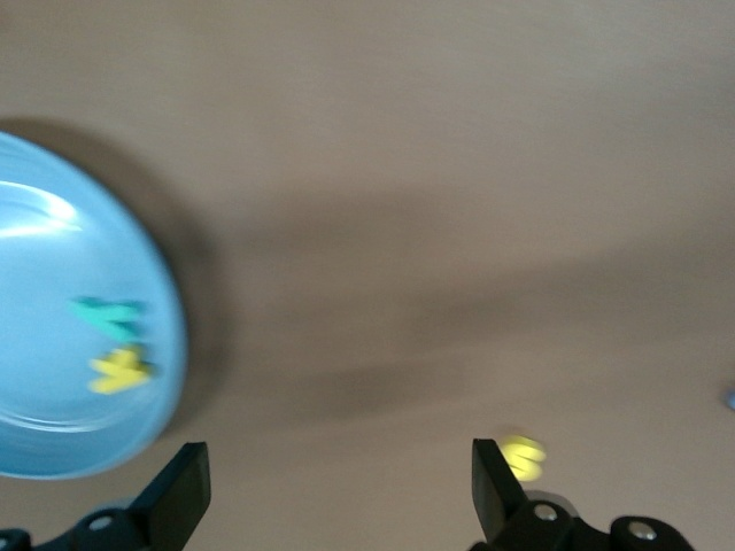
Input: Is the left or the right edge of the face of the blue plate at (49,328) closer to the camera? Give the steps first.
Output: Normal (right, down, forward): (-0.09, 0.30, -0.95)
Result: the right edge
